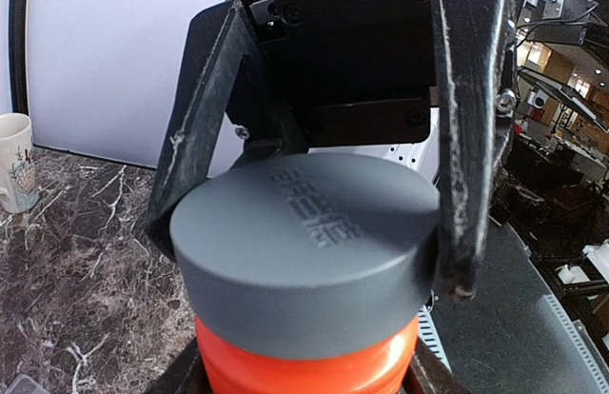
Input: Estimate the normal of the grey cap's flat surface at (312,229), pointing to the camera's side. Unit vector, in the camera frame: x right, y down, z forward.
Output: (-0.06, -0.89, -0.46)
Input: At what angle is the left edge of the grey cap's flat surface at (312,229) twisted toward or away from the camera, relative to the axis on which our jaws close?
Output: Away by 3°.
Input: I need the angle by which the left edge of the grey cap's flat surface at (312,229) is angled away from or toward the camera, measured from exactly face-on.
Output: Away by 5°.
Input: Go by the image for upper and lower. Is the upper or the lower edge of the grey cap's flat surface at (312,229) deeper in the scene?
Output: Upper.
